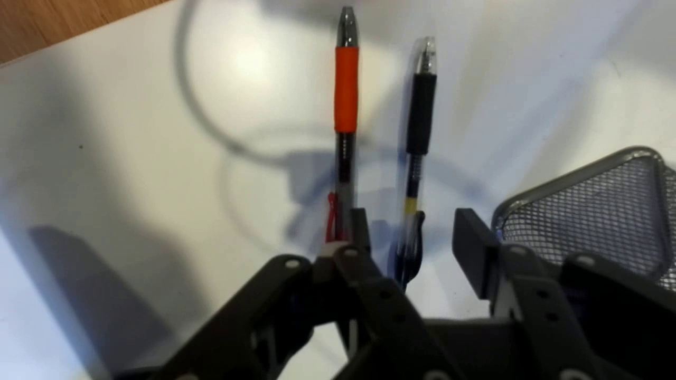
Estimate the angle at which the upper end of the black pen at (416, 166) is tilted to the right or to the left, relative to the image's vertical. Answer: To the right by 5 degrees.
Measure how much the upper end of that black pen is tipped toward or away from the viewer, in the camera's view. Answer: Toward the viewer by 22 degrees.
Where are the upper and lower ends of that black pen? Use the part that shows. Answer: (427, 37) and (406, 289)
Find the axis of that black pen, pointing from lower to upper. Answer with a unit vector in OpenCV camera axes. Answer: [0.00, -0.91, -0.41]
